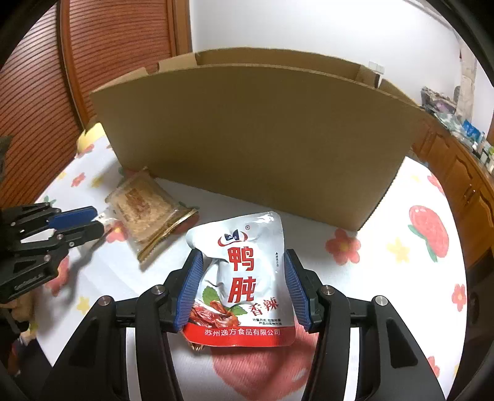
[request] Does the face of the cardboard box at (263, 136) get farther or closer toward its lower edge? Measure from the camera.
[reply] farther
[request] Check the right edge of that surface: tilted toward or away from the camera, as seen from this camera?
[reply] toward the camera
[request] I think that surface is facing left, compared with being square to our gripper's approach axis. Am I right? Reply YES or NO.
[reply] YES
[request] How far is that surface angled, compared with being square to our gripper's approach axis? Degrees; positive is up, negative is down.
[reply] -38
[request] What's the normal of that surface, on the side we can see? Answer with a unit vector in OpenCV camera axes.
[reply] [-0.36, 0.73, -0.58]
